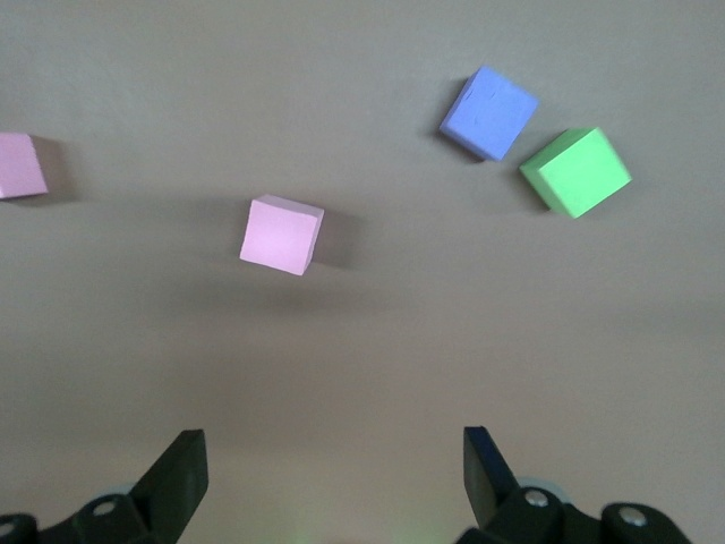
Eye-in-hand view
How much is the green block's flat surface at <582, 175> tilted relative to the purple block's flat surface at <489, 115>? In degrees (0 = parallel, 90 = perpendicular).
1 deg.
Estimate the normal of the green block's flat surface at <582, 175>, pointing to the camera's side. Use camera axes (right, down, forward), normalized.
(-0.08, 0.27, -0.96)
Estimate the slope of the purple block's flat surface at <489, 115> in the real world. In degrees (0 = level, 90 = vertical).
2 deg.
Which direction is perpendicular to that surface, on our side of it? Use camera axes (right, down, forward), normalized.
(-0.08, 0.28, -0.96)
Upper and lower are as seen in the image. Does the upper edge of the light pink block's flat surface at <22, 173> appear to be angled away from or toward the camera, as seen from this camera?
Away from the camera.
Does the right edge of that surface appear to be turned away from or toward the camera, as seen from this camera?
Away from the camera.
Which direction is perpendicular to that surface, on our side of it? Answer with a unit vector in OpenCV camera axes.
(0.99, -0.13, -0.11)
